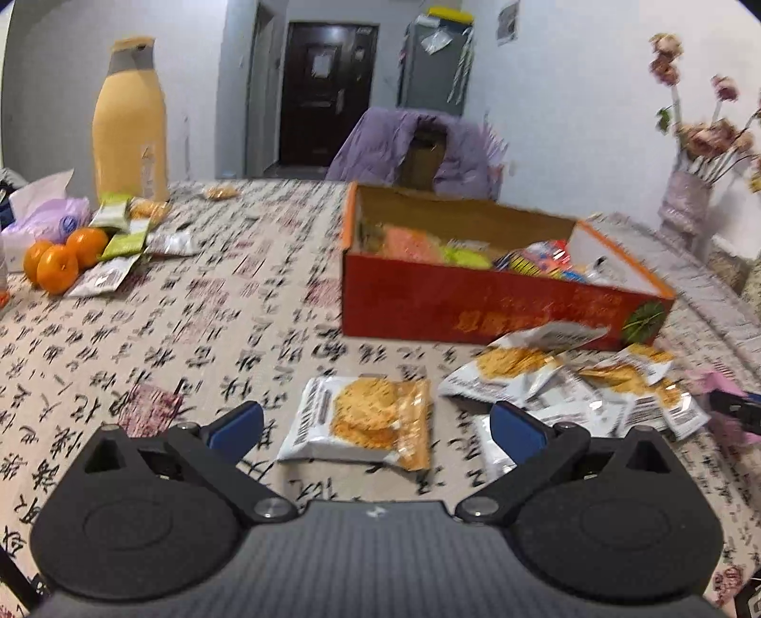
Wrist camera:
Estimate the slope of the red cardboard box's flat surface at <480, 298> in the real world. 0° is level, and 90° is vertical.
88 degrees
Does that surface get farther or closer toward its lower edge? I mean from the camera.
farther
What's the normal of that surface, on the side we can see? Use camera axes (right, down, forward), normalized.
[0.04, 0.58, -0.82]
